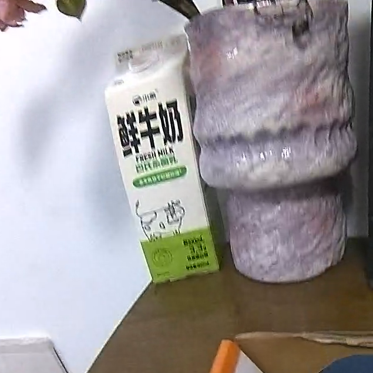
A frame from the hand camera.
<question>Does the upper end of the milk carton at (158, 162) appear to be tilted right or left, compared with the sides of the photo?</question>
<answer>left</answer>
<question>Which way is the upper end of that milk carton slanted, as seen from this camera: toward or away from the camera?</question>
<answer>toward</answer>
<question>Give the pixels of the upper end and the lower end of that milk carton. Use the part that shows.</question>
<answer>(135, 46) and (191, 278)</answer>
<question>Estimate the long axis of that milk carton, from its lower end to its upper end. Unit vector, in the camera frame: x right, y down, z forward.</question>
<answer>(-0.27, -0.93, -0.23)</answer>
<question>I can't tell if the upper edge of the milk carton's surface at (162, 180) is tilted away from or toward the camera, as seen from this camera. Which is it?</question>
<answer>toward</answer>
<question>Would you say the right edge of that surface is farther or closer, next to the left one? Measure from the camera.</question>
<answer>closer</answer>
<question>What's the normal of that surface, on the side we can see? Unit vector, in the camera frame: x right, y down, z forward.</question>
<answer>(-0.20, 0.31, -0.93)</answer>
